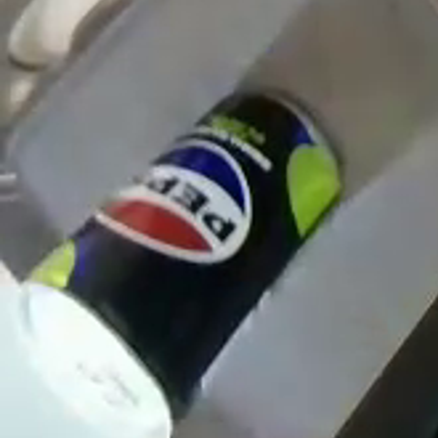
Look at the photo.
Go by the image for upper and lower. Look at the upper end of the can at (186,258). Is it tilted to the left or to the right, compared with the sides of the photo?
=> to the right
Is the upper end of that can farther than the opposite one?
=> yes
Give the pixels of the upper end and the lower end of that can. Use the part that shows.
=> (298,107) and (86,410)
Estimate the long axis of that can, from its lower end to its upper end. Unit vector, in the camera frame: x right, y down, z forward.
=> (0.49, -0.62, 0.62)
